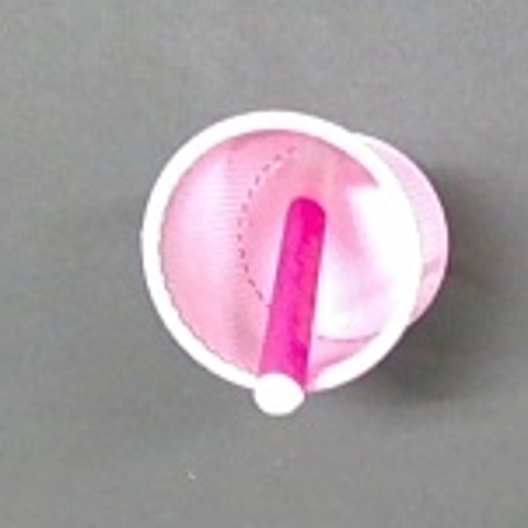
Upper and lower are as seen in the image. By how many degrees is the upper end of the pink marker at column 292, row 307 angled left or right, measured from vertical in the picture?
right by 9°
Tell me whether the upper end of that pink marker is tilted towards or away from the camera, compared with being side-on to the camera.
away from the camera
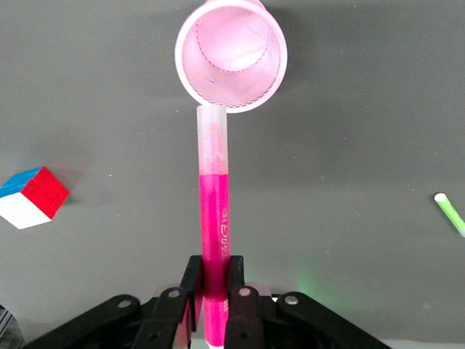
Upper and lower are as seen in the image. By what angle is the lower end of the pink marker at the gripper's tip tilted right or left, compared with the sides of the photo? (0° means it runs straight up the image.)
right by 1°
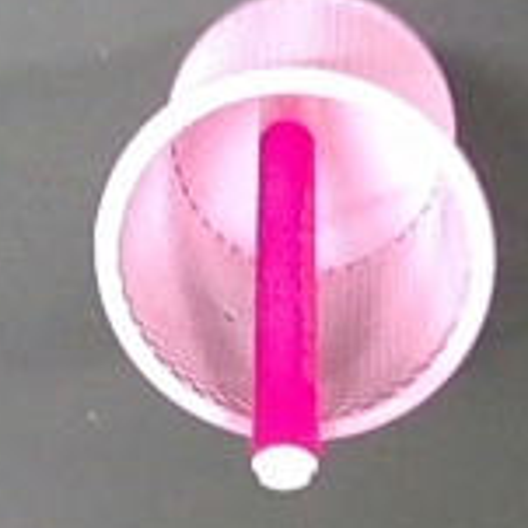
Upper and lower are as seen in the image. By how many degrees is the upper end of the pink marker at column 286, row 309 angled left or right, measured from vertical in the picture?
left by 1°
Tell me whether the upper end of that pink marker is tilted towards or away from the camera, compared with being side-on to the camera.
away from the camera
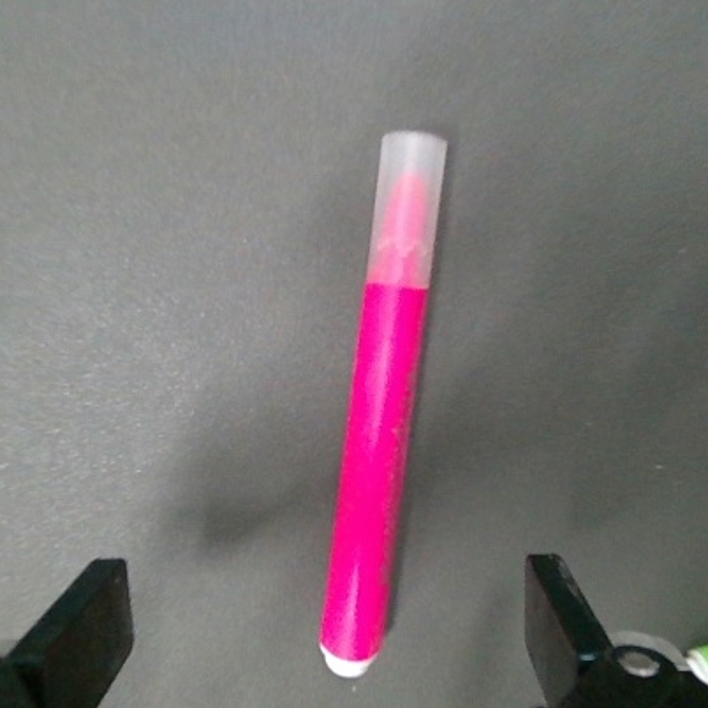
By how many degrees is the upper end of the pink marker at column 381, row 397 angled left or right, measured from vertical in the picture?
right by 7°
